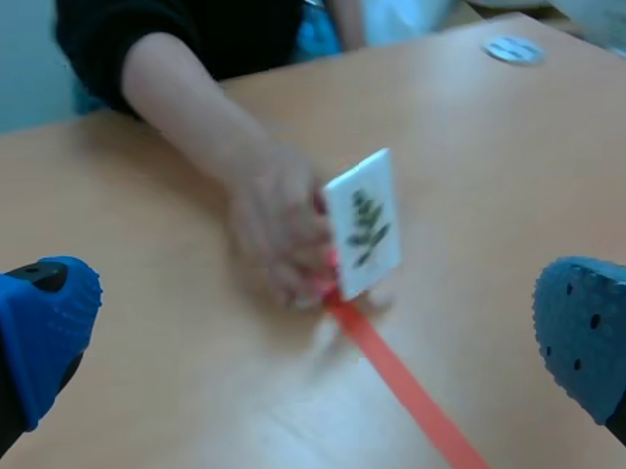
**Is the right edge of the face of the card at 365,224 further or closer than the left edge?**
further

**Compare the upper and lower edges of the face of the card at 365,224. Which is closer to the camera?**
the upper edge

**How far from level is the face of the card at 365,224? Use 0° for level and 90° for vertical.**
74°

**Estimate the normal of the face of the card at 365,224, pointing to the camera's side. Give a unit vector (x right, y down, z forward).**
(0.70, 0.27, -0.66)

